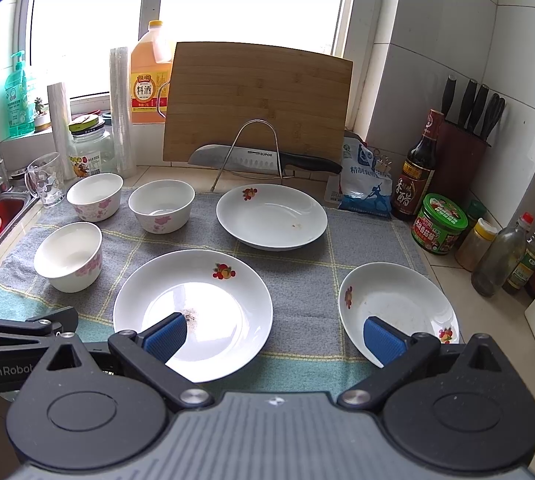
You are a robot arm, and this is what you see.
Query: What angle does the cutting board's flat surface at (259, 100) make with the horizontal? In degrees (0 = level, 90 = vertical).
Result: 71 deg
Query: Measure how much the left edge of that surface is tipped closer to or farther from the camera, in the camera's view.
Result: 2 deg closer to the camera
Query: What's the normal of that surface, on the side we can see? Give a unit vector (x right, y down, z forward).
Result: [0.07, 0.37, -0.93]
